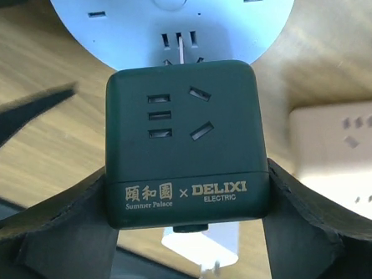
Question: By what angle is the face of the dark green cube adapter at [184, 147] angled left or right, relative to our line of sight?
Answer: left by 4°

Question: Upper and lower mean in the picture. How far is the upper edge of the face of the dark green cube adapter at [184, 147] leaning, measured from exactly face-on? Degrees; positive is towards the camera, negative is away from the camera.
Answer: -11

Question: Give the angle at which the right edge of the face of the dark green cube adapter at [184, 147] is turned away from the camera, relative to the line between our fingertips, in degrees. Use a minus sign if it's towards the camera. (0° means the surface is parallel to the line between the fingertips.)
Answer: -1

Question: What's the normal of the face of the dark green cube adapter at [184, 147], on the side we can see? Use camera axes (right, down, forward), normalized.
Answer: [-0.07, -0.22, -0.97]

